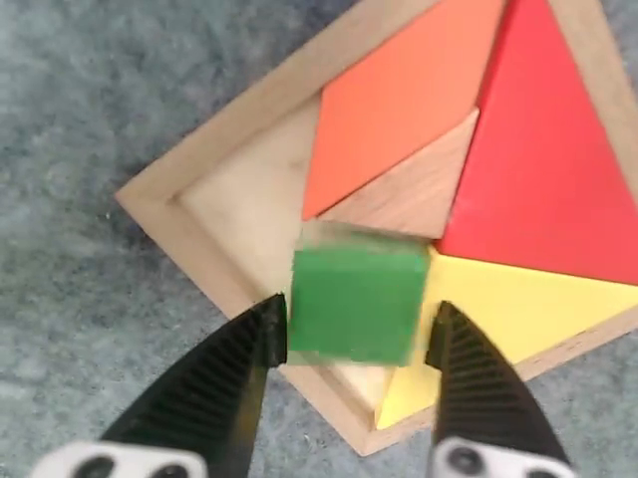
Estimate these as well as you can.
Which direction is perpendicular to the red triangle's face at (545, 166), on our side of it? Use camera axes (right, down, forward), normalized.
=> x=0.00, y=0.40, z=-0.92
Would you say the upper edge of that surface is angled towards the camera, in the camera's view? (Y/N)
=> Y
